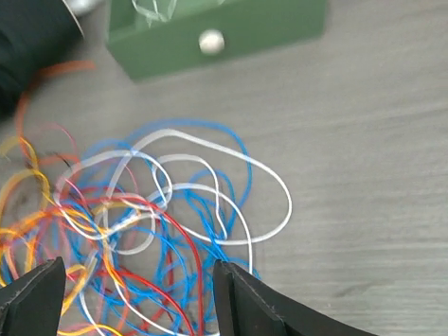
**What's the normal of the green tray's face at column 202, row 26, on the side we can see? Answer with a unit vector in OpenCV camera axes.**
[0.06, 0.93, -0.37]

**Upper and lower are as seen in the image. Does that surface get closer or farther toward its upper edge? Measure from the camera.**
Closer.

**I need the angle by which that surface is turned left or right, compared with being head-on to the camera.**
5° right.

